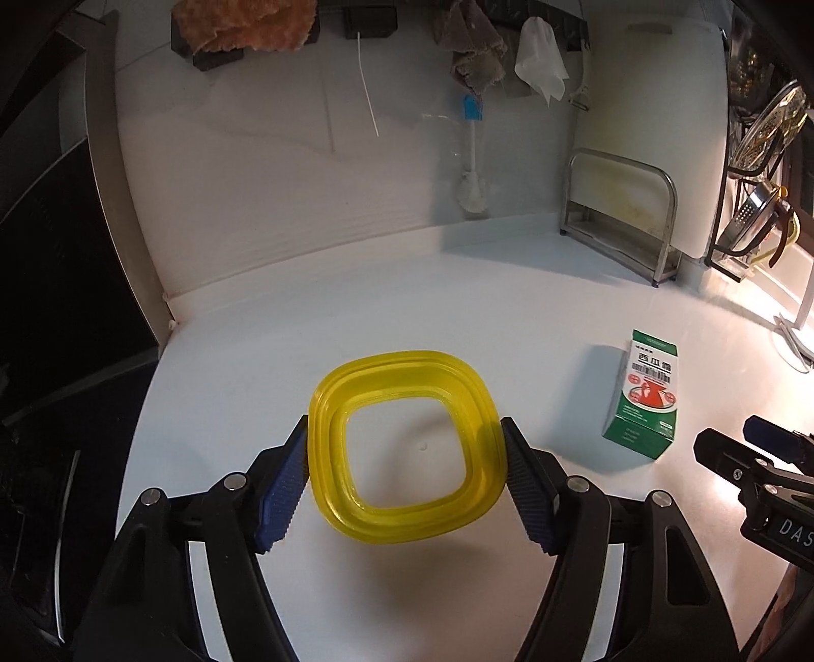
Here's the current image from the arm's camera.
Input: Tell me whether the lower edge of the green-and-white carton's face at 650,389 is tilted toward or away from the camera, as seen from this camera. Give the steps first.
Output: Normal (right, down, forward): x=-0.09, y=-0.81, z=-0.58
Result: toward
